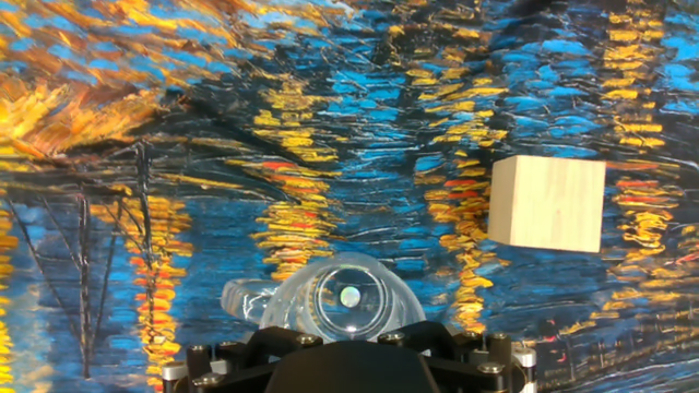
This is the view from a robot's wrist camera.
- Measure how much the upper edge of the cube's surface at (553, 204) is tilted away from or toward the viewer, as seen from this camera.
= 0°
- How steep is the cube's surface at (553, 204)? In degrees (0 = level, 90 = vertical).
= 2°
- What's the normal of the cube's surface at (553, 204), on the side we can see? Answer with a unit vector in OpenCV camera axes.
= [-0.05, -0.02, -1.00]
